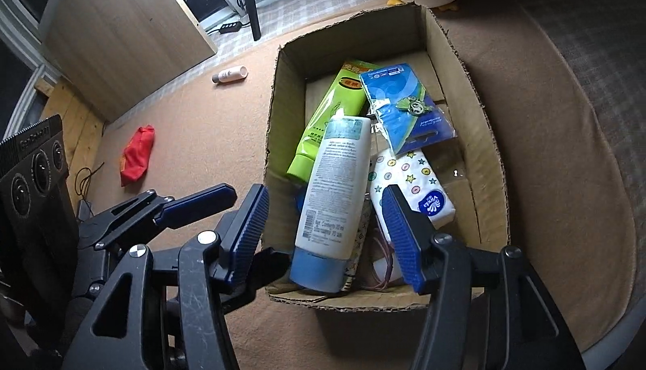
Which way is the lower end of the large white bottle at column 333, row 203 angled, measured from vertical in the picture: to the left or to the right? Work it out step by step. Ends: lower column 312, row 289; upper column 352, row 115
Result: To the left
